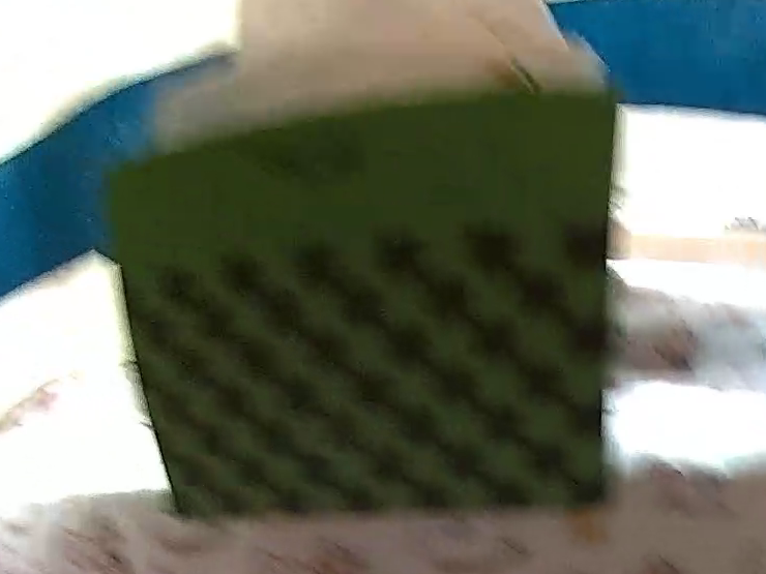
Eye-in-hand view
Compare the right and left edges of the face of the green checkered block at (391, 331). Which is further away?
Left
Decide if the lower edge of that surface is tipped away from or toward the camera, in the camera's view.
Away
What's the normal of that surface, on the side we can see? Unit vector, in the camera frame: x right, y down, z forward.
[-0.29, 0.25, -0.92]
